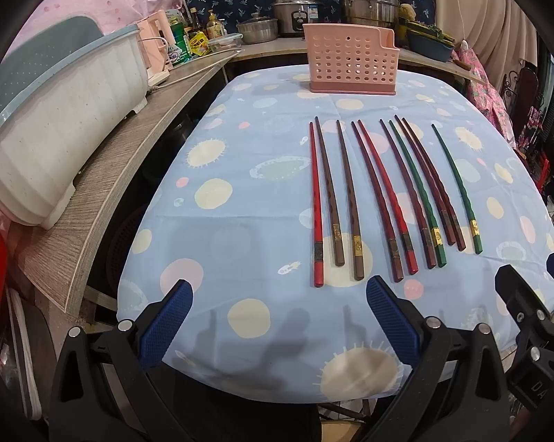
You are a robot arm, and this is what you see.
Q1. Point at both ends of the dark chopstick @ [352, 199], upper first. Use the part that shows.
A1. [337, 120] and [359, 280]

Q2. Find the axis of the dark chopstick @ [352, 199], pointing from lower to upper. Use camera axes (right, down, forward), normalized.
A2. x=0.11, y=-0.83, z=0.55

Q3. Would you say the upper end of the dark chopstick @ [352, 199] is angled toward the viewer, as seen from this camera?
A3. no

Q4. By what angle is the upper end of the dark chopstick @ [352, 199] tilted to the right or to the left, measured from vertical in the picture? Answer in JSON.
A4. {"direction": "left", "degrees": 8}

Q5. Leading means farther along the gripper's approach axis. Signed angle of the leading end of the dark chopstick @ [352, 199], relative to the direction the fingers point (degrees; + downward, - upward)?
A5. -40

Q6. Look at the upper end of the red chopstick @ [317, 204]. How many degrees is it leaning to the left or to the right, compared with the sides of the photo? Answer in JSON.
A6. {"direction": "left", "degrees": 3}

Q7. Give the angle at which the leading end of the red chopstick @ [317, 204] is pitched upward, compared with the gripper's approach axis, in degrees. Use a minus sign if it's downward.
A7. 40

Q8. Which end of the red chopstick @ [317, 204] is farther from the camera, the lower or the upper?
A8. upper

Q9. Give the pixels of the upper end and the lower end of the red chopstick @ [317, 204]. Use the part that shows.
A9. [310, 122] and [319, 287]

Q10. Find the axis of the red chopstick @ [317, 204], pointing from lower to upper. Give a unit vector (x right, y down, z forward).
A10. x=0.07, y=-0.84, z=0.54

